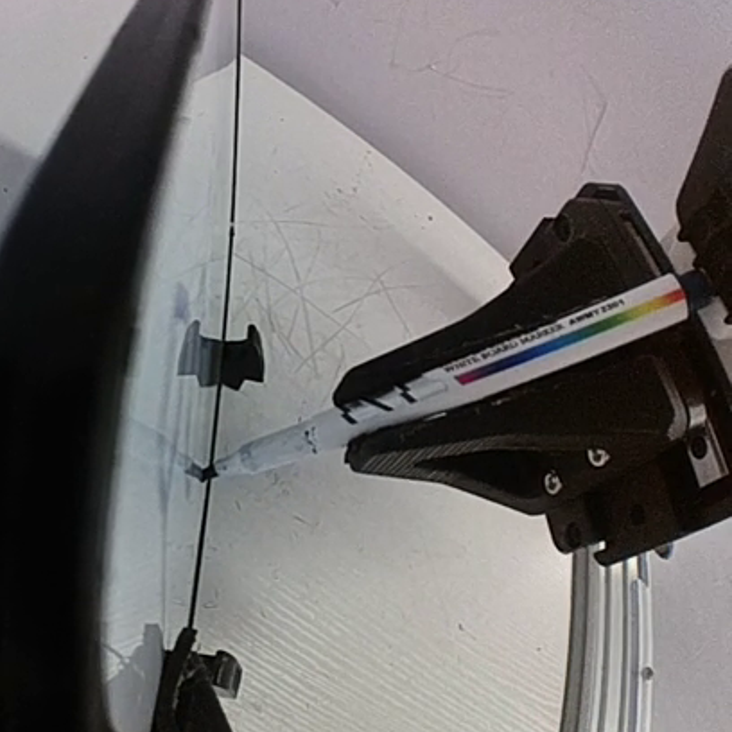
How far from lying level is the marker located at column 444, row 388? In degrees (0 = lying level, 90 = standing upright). 59 degrees
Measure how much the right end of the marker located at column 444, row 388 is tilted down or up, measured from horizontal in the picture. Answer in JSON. {"direction": "up", "degrees": 20}
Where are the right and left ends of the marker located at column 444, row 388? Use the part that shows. column 685, row 290 and column 200, row 472
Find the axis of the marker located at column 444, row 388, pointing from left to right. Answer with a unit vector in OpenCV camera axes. (0.92, -0.34, -0.19)
